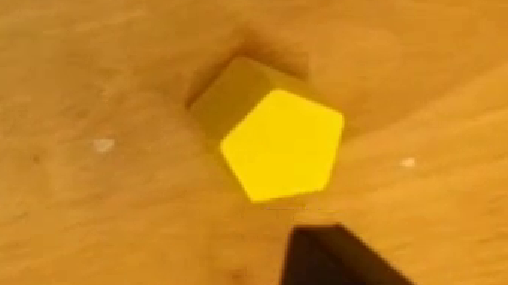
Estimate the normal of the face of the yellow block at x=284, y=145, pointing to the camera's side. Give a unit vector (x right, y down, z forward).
(0.28, 0.34, -0.90)

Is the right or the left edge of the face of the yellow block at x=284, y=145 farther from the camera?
right

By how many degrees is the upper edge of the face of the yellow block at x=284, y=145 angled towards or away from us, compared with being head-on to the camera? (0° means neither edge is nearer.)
21° towards

